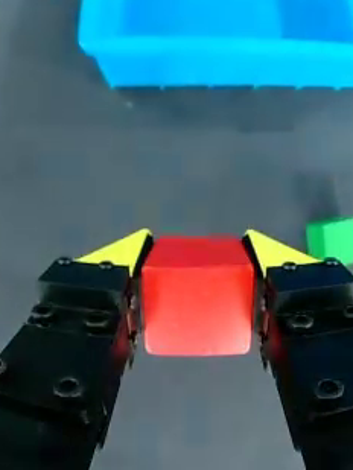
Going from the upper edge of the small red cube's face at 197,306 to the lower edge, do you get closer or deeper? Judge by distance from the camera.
Deeper
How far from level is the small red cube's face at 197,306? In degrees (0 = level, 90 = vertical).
11°
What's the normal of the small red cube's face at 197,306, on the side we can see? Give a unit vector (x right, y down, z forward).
x=-0.04, y=0.26, z=-0.96
